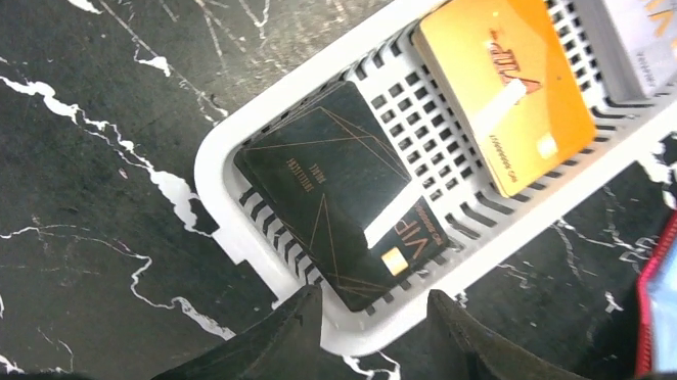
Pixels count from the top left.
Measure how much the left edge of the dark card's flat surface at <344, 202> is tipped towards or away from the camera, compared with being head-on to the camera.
10° towards

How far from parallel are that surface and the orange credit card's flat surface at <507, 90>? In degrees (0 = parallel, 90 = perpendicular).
4°

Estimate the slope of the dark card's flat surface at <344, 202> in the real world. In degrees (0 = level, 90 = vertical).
5°

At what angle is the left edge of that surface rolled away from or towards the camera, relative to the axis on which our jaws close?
14° towards

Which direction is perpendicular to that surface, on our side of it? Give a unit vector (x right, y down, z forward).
x=0.16, y=0.02, z=-0.99

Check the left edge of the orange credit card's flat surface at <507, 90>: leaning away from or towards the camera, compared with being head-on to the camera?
towards

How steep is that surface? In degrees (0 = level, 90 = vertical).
1°

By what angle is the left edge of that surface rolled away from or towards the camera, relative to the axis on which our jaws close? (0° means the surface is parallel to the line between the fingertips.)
15° towards

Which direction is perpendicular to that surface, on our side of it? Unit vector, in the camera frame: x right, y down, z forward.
x=0.17, y=0.08, z=-0.98

